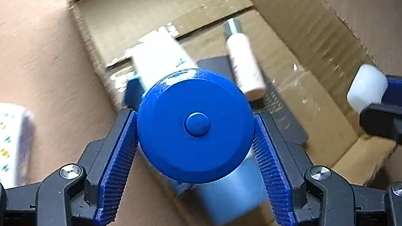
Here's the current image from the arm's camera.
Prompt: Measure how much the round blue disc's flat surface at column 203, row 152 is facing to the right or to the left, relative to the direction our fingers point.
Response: 4° right

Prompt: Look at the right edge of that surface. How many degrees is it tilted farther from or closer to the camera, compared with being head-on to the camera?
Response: 6° farther

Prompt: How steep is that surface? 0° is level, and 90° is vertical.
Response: 15°

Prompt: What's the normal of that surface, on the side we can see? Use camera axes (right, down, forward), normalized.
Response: (0.10, -0.10, -0.99)

